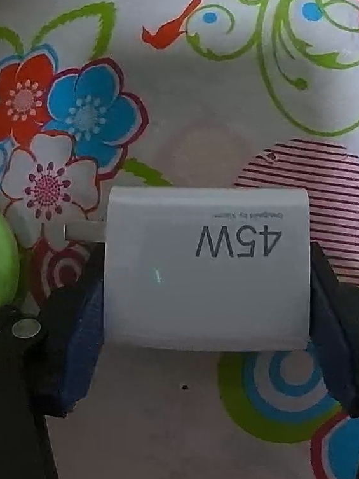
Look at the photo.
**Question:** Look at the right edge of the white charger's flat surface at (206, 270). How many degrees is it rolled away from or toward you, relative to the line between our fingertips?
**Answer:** 2 degrees toward me.

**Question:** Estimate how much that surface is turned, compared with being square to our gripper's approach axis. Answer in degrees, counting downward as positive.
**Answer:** -30

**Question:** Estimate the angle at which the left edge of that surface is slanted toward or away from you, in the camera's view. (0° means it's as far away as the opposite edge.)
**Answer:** 2 degrees away from me.

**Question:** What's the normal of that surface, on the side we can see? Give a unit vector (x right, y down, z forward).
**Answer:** (-0.10, -0.05, -0.99)

